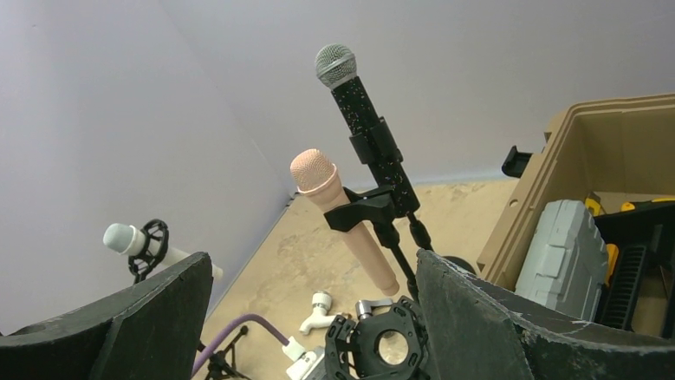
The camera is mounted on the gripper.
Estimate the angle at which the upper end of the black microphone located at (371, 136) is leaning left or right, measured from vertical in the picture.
28° left.
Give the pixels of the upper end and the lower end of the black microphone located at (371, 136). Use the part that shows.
(323, 47) and (416, 220)
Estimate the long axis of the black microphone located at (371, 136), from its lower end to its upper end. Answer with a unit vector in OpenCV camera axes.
x=-0.49, y=-0.86, z=-0.16
